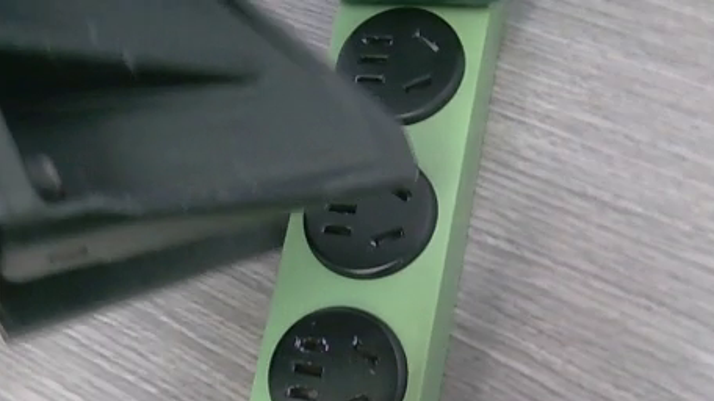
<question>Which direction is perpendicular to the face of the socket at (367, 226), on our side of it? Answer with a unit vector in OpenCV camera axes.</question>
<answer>[-0.23, -0.44, -0.87]</answer>
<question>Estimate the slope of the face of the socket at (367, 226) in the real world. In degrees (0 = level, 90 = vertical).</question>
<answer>1°</answer>
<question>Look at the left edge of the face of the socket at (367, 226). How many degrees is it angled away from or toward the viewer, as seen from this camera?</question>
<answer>away from the viewer by 13°</answer>
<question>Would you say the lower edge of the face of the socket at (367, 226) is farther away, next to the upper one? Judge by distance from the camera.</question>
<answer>no</answer>
